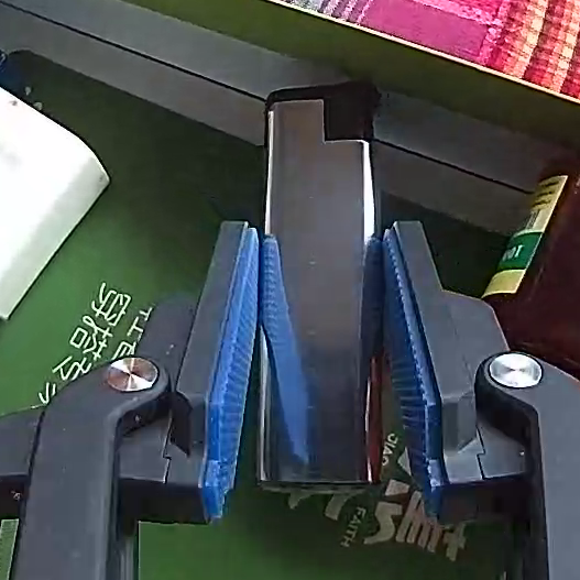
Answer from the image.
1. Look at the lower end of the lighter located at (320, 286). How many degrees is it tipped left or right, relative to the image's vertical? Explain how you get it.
Ends: lower (323, 488); upper (317, 82)
Result: 1° right.
